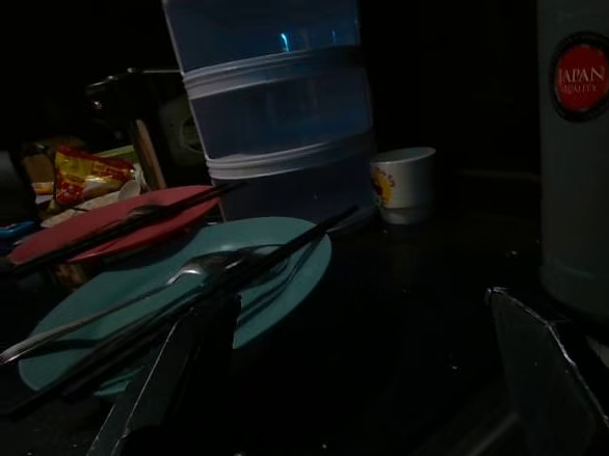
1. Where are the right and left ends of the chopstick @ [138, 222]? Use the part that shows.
[243, 180] and [10, 273]
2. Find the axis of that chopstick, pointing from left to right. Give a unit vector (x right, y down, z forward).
x=0.69, y=-0.39, z=0.61
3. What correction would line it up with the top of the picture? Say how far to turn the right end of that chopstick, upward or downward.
Turn it 22° down
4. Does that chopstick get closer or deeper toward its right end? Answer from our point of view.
Deeper
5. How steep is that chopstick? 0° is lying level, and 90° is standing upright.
1°
